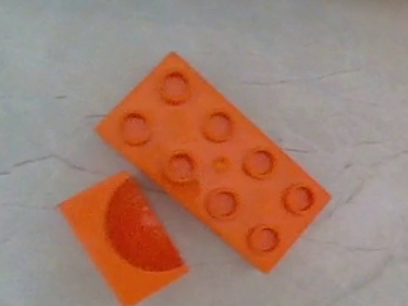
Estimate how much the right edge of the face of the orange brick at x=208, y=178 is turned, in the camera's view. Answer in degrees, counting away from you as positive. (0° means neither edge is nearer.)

5

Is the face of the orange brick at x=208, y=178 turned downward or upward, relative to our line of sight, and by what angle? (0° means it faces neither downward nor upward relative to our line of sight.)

3 deg up

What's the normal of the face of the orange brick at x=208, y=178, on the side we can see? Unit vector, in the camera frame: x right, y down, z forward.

(0.08, -0.09, -0.99)

